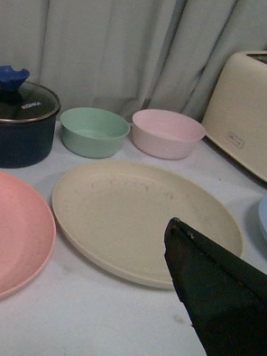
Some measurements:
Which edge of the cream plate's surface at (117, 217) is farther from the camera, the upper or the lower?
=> upper
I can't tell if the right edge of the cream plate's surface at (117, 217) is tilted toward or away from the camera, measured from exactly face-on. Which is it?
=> away
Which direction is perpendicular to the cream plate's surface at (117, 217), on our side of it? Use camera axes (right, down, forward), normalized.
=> (0.23, -0.81, -0.54)
